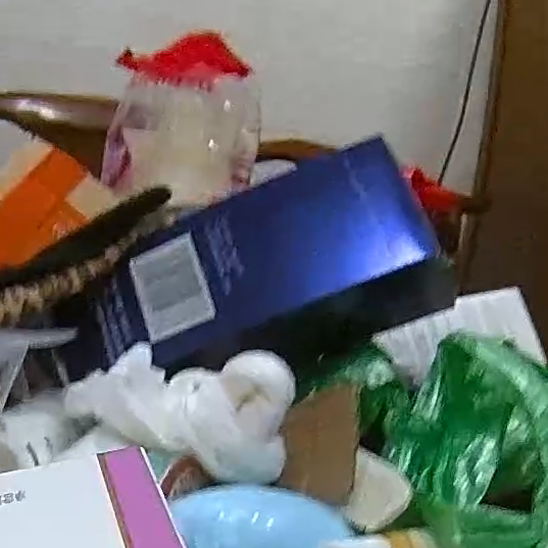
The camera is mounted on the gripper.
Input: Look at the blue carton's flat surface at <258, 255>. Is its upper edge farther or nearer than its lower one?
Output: farther
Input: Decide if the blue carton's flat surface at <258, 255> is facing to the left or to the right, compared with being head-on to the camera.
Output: left
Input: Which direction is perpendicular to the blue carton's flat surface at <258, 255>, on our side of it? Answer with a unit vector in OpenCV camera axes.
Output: [-0.31, -0.34, -0.89]
